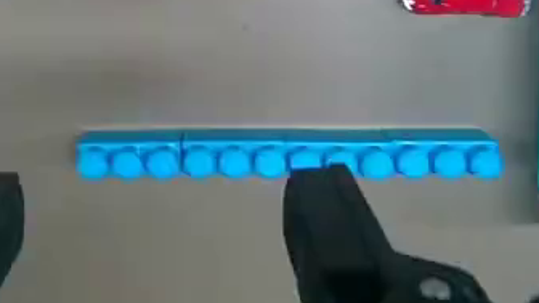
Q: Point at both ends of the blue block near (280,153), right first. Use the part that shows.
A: (500,148) and (77,157)
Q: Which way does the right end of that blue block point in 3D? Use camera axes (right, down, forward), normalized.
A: [0.99, -0.03, 0.10]
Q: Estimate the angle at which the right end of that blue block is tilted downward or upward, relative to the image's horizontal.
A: upward by 1 degree
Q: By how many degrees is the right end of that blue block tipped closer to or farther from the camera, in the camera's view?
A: farther from the camera by 7 degrees
